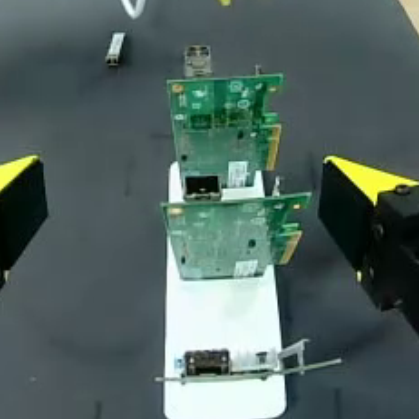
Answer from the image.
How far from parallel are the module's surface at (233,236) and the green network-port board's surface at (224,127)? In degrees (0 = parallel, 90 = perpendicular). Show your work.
Normal (right, down, forward): [0.03, 0.89, -0.46]
Other normal: [0.03, 0.89, -0.46]
Result: 1°
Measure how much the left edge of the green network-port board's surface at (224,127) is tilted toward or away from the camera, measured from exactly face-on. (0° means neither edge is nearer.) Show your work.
Normal (right, down, forward): [0.03, 0.89, -0.46]
Result: 6° toward
